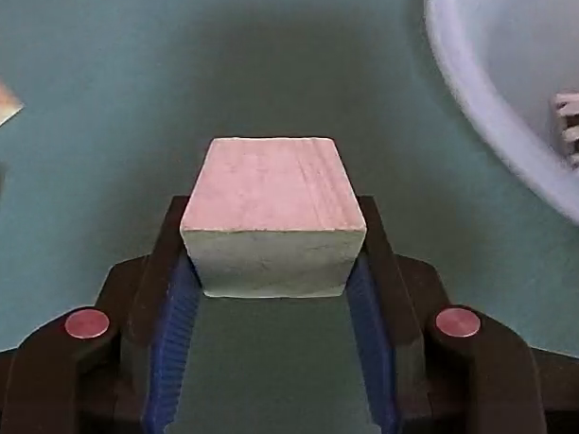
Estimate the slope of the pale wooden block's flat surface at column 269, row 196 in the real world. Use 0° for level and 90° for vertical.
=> 27°
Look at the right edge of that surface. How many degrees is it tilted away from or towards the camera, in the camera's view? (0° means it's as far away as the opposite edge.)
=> 0°
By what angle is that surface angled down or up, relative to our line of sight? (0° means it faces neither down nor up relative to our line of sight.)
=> up by 59°
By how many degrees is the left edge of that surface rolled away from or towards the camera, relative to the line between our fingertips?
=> 0°
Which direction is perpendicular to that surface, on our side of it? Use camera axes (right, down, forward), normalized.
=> [0.02, -0.84, -0.55]
